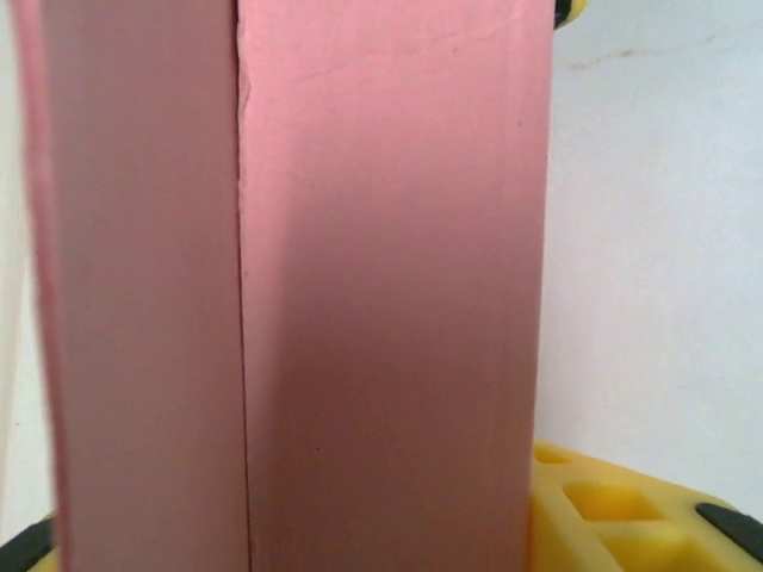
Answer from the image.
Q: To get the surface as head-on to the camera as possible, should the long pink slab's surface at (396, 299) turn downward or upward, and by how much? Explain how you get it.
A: Normal (right, down, forward): x=0.00, y=0.09, z=-1.00
Result: Turn it up by 7 degrees.
